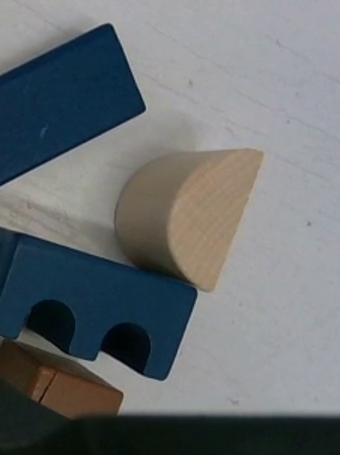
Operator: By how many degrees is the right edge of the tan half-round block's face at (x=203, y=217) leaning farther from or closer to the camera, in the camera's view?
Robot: 33° farther from the camera
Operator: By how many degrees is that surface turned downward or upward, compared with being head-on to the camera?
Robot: 5° downward
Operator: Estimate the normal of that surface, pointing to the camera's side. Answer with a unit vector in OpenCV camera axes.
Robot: (0.51, 0.09, -0.86)
